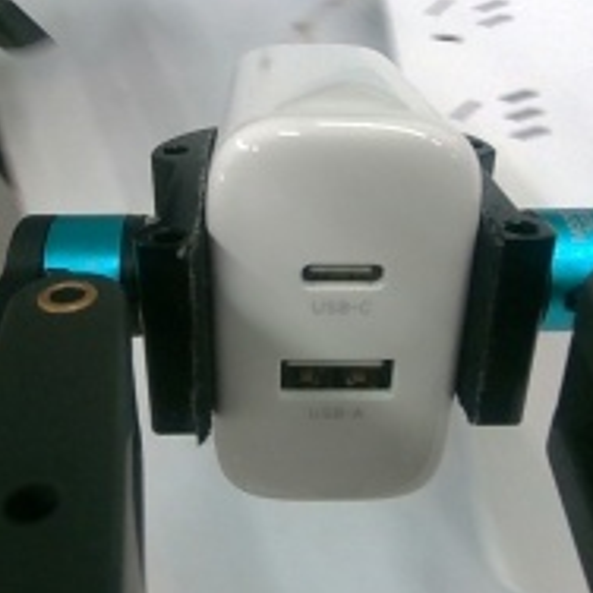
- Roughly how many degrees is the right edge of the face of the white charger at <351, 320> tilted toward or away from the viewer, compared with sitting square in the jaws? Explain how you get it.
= Normal (right, down, forward): x=0.06, y=0.49, z=-0.87
Line between the fingertips: x=1.00, y=0.00, z=0.06
Result: Away by 1°
